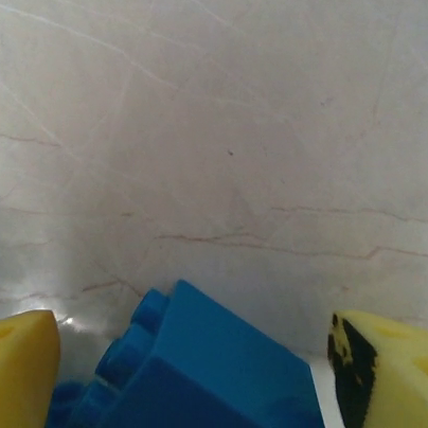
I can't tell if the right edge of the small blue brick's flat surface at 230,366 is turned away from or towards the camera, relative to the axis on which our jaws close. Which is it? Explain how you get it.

Normal (right, down, forward): (0.53, -0.79, -0.31)
Line between the fingertips: (1.00, -0.01, 0.05)
Result: away

